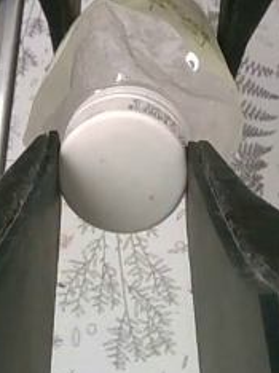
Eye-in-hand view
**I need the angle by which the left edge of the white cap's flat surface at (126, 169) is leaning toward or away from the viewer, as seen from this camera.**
away by 1°

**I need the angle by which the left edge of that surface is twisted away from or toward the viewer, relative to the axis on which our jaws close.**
0°

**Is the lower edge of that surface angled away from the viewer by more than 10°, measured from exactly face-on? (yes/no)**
yes

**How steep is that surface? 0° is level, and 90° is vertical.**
37°

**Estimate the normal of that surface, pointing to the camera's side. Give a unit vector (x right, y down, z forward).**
[0.00, 0.35, -0.94]

